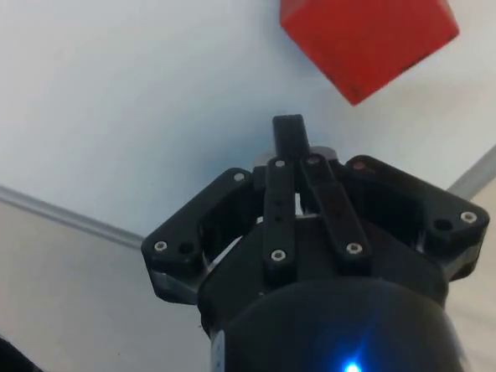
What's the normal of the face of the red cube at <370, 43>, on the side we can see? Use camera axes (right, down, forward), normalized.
x=-0.12, y=0.74, z=-0.66

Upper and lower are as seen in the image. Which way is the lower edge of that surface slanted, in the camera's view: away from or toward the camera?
away

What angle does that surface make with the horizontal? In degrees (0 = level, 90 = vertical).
5 degrees

